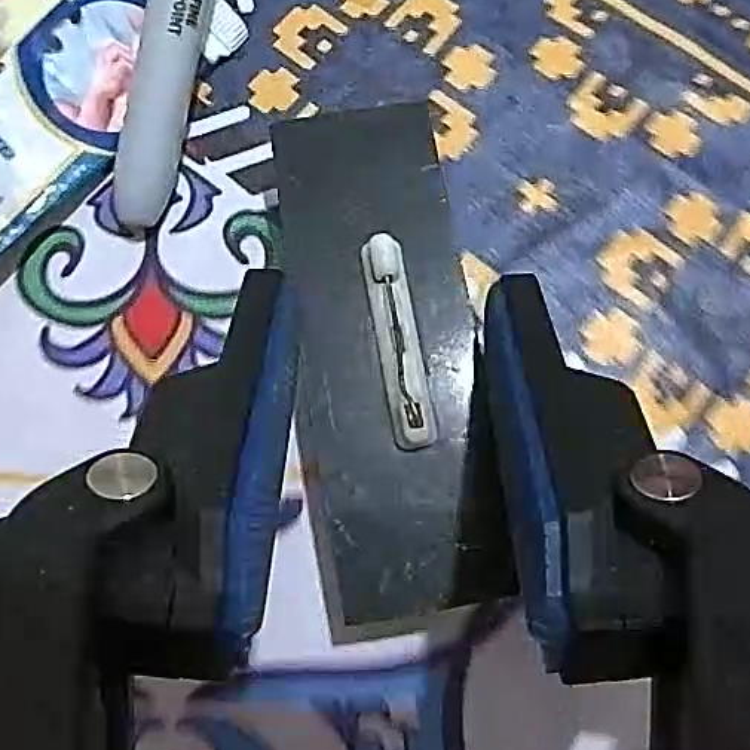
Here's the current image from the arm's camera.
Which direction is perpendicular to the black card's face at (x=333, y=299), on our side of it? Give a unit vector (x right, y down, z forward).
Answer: x=-0.04, y=-0.27, z=-0.96
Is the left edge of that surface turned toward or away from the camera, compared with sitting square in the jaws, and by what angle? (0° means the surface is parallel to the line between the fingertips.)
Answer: 3 degrees away
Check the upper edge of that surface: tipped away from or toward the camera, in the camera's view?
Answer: Away
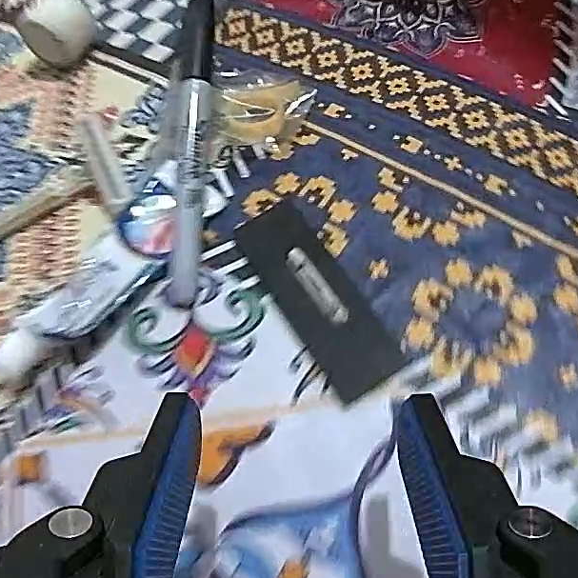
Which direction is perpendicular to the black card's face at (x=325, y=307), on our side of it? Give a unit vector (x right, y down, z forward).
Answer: x=-0.16, y=-0.44, z=-0.88
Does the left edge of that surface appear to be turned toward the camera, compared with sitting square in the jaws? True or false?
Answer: False
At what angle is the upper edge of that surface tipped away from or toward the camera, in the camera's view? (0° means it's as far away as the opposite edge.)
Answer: 25 degrees away
